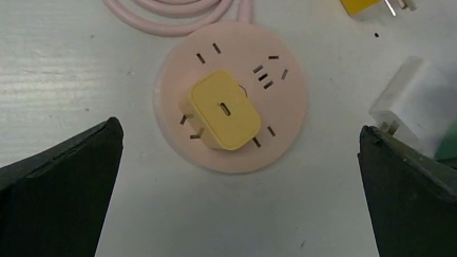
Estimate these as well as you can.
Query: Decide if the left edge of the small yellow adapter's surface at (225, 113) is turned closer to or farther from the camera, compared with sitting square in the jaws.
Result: Closer.
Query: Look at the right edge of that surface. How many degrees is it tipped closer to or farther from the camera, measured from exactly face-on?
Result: Farther by 14 degrees.
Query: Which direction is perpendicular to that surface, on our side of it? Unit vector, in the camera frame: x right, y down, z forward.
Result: x=0.25, y=-0.01, z=-0.97
